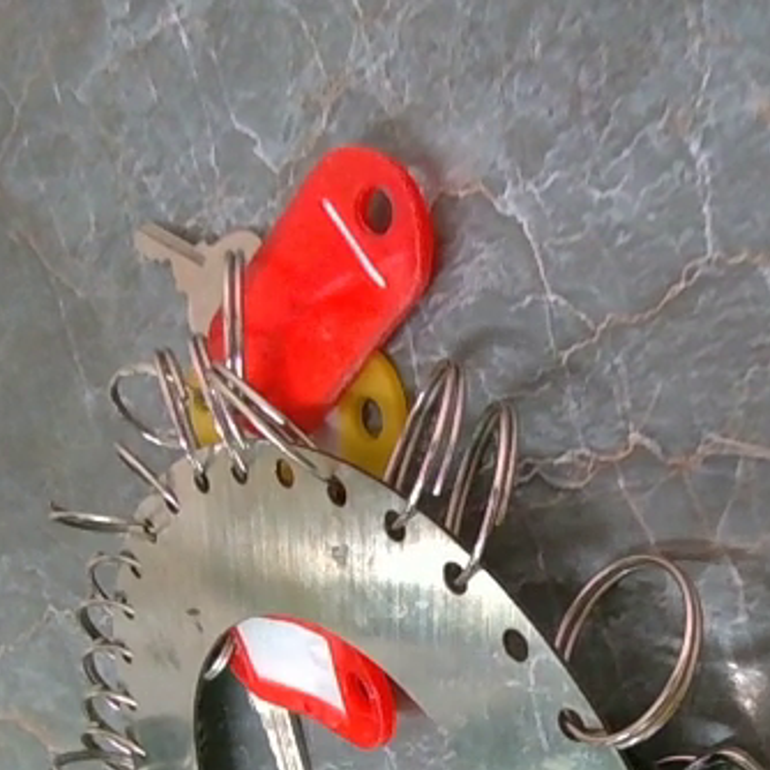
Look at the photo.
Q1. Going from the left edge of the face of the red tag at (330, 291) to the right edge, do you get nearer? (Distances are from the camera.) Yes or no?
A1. yes

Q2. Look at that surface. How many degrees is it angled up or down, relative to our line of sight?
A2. 7 deg down

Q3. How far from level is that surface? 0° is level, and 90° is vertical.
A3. 5 deg

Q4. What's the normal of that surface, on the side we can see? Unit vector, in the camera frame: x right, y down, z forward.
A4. x=-0.72, y=0.15, z=-0.68

